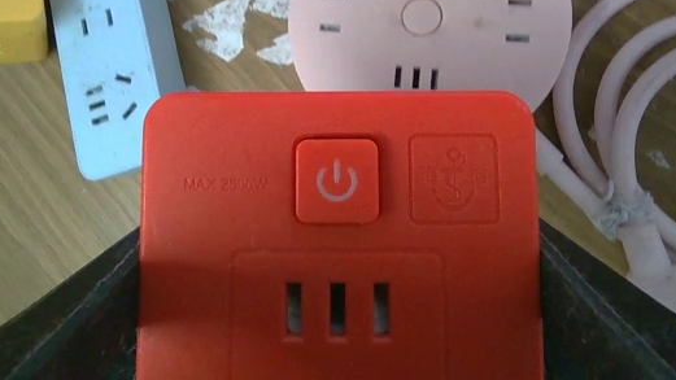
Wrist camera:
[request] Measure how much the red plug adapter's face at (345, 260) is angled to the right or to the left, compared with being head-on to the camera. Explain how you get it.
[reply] Normal (right, down, forward): [-0.01, 0.09, -1.00]
Result: 0°.
